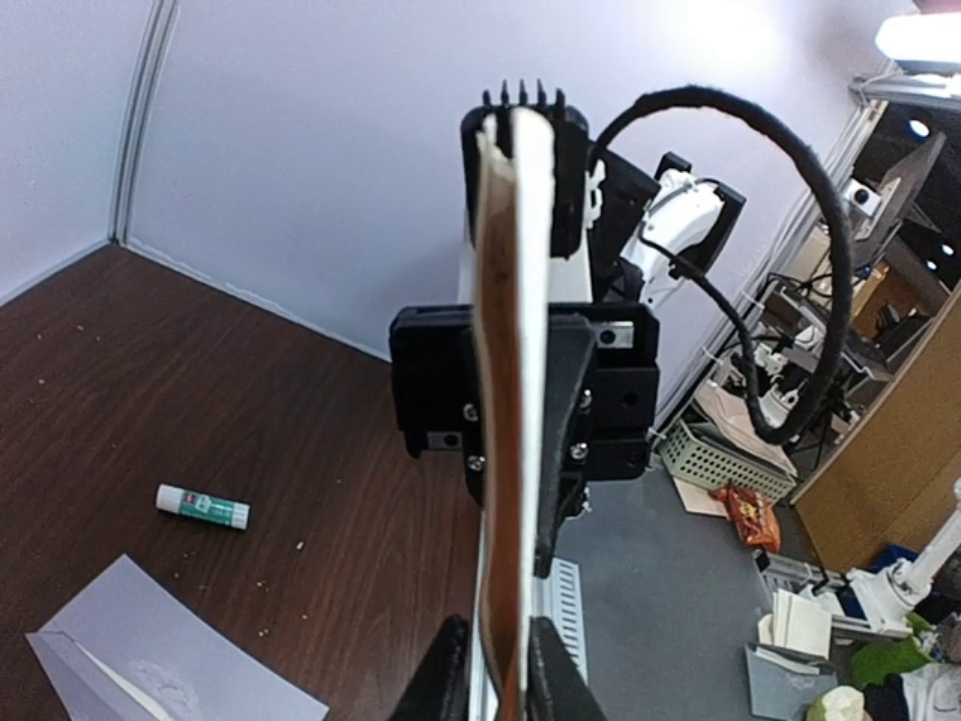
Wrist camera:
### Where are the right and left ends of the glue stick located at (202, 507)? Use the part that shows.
(248, 517) and (156, 496)

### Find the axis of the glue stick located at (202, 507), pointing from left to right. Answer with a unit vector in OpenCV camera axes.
[0.90, 0.24, 0.36]

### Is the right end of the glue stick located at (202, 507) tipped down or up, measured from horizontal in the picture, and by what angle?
down by 13 deg

